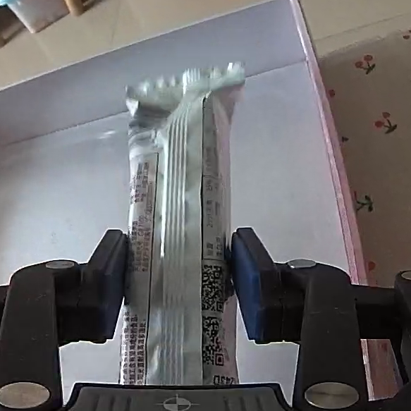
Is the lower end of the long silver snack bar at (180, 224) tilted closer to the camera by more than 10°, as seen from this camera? yes
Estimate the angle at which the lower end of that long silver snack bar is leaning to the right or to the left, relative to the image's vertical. 1° to the left
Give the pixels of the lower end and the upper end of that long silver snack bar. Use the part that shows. (177, 387) and (182, 59)
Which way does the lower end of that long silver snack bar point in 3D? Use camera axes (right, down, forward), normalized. (0.01, 0.94, -0.34)
